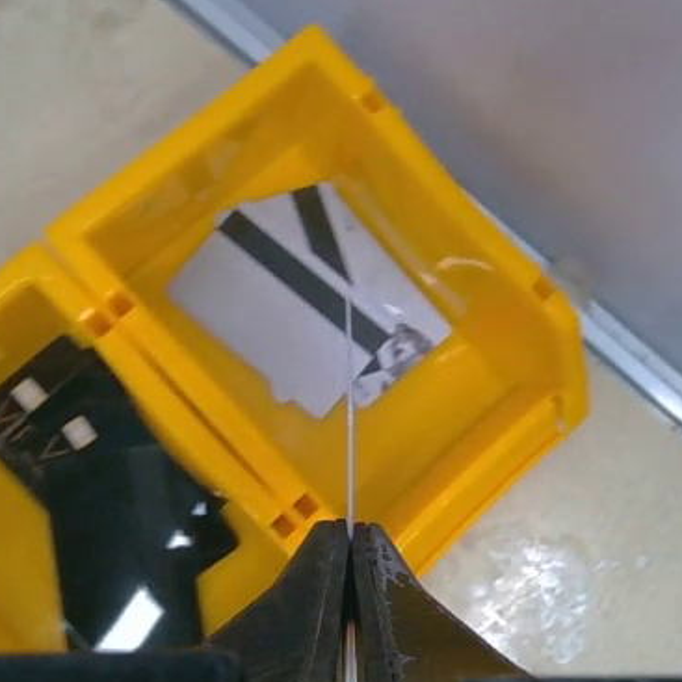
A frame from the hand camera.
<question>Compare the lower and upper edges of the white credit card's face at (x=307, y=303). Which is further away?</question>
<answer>upper</answer>
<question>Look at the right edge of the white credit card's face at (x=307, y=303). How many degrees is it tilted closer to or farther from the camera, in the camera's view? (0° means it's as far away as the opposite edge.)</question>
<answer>farther by 7°</answer>
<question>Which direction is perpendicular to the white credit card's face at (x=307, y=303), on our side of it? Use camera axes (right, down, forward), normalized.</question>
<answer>x=0.17, y=-0.19, z=-0.97</answer>
